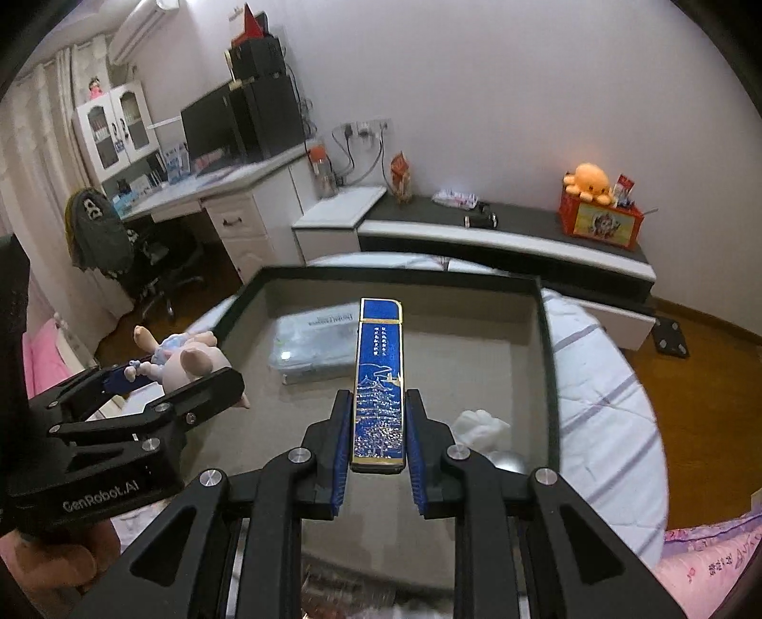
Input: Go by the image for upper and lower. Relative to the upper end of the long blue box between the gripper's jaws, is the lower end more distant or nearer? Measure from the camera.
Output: nearer
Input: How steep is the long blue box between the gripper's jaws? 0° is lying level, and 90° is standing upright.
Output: 1 degree
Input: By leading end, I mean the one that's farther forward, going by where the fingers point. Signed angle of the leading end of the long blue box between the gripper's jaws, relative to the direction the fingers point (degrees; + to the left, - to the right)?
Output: 0
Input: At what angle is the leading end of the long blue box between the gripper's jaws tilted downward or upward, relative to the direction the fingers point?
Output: up by 34 degrees
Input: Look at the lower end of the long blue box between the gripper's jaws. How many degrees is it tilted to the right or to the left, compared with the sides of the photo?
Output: 0 degrees
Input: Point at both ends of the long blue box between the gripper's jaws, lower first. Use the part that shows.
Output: (379, 473) and (379, 298)
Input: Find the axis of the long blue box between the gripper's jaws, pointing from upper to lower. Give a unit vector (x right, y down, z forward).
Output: [0.01, 0.71, -0.71]
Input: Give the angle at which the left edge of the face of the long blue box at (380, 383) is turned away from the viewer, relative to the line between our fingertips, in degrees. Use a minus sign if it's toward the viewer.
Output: -1
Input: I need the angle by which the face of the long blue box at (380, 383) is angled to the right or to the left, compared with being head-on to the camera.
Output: right by 2 degrees
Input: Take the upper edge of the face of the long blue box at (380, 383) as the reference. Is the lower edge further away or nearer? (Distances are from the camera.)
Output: nearer
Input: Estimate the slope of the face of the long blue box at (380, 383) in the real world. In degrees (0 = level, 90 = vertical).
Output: 10 degrees
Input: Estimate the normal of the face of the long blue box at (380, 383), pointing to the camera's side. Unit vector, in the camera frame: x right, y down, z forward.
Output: [0.04, -0.71, -0.70]
